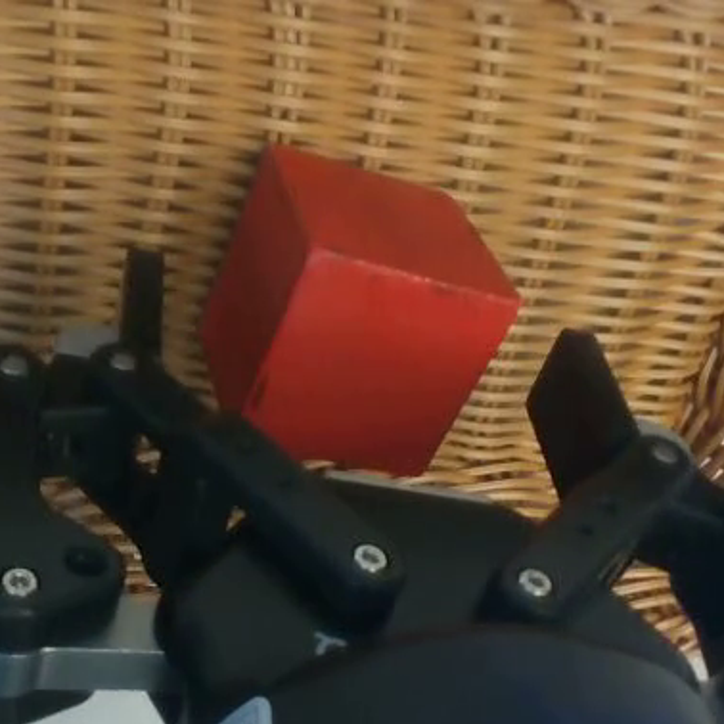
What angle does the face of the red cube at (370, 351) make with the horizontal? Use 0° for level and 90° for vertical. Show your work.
Normal (right, down, forward): x=0.26, y=0.55, z=-0.79
Up: x=0.23, y=0.58, z=-0.78
Result: 2°
